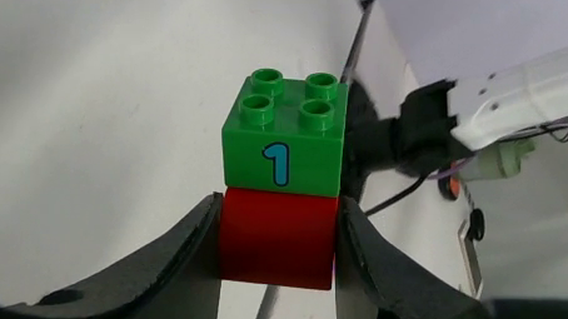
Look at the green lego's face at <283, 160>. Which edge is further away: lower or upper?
The lower edge.
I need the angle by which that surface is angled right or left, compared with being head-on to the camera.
10° left.
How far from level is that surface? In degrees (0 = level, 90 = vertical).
76°.
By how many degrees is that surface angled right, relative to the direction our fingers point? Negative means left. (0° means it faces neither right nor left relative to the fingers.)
-6
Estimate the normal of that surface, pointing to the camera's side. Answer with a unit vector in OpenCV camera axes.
[-0.14, 0.56, -0.82]
